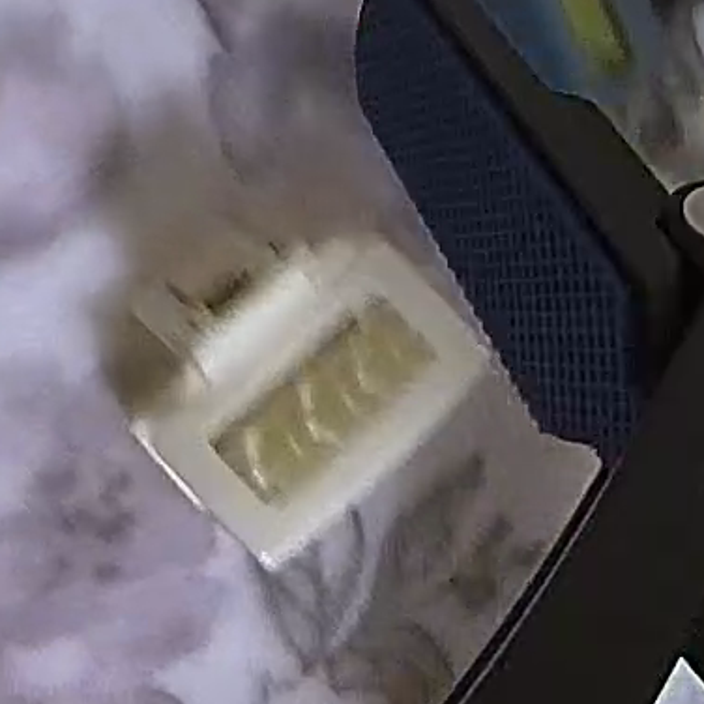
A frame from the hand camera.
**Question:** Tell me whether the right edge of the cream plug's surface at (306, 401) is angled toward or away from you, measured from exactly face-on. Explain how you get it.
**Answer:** Normal (right, down, forward): [0.33, -0.02, -0.94]
Result: away from me

